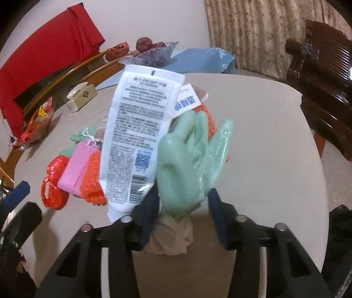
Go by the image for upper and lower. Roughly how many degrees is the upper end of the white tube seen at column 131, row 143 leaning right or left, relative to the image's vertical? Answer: right by 12°
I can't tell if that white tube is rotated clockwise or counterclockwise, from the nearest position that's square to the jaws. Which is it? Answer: clockwise
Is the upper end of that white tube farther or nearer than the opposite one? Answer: nearer
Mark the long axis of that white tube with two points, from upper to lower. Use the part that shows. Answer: column 154, row 64 and column 120, row 223
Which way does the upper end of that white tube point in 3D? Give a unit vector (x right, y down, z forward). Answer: x=0.29, y=-0.93, z=-0.24
